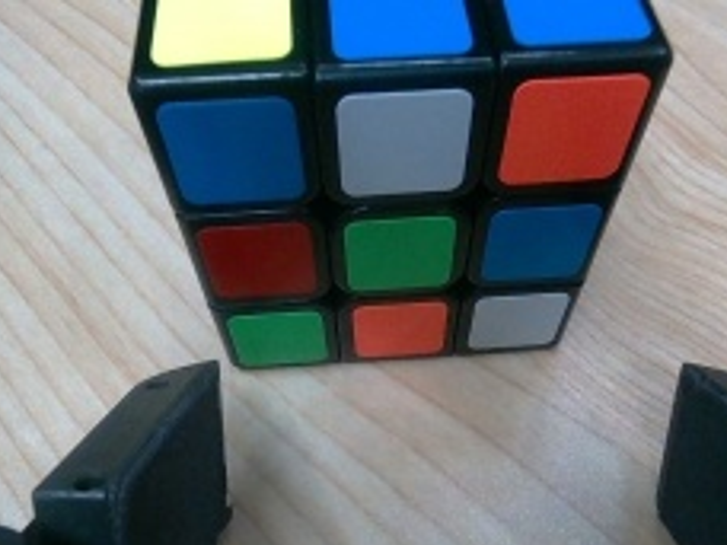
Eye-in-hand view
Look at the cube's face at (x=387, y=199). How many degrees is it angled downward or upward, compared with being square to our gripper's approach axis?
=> 42 deg down.
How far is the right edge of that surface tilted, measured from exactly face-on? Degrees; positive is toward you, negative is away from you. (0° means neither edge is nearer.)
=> -7
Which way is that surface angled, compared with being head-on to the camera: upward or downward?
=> Down.
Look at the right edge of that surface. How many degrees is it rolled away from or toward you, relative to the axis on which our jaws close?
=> 4 deg away.
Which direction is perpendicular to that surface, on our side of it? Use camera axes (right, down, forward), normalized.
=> [0.06, 0.78, -0.62]
